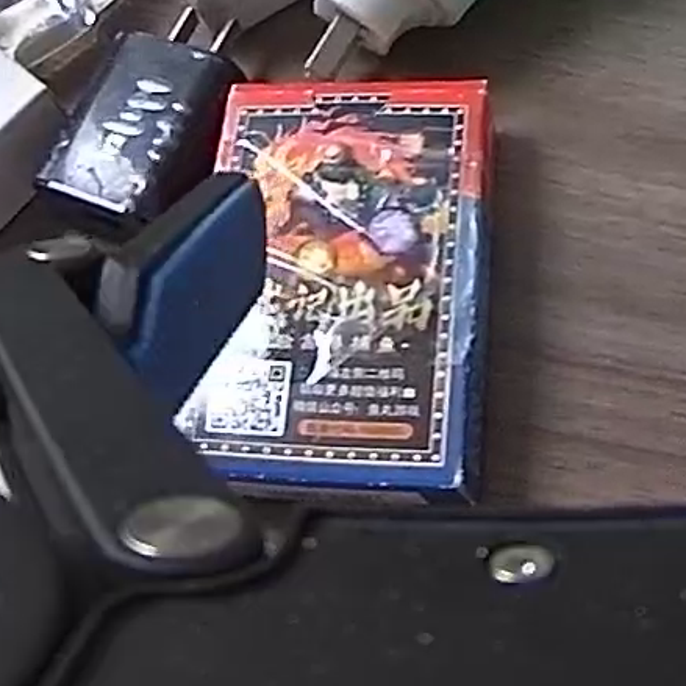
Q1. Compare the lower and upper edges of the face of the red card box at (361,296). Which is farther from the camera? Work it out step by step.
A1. Normal (right, down, forward): x=-0.22, y=-0.38, z=-0.90
Result: upper

